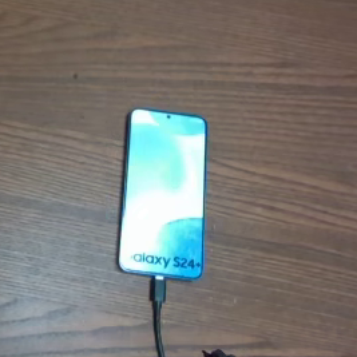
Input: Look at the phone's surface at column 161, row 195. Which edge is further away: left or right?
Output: right
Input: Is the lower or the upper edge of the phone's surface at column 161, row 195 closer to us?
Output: lower
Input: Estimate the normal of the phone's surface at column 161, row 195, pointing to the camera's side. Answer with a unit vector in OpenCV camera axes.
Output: x=0.36, y=-0.32, z=-0.88
